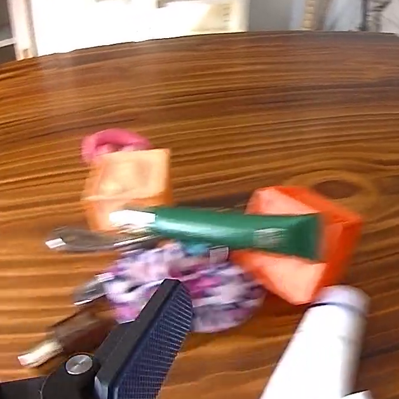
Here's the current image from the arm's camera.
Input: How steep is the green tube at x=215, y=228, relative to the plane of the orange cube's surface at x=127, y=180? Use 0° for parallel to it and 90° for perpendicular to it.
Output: 6 deg
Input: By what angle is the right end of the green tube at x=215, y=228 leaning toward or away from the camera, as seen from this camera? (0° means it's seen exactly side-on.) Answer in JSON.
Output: {"direction": "toward", "degrees": 21}
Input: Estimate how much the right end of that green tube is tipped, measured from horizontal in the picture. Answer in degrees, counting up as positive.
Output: -6
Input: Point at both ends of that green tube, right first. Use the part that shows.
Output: x=321, y=238 and x=110, y=214
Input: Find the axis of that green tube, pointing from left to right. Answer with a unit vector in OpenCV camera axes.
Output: x=0.92, y=0.08, z=-0.38
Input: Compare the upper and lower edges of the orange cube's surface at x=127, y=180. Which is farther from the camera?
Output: upper
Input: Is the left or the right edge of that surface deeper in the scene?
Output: left
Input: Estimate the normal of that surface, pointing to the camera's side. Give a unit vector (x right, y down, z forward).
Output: x=-0.09, y=-0.73, z=-0.68
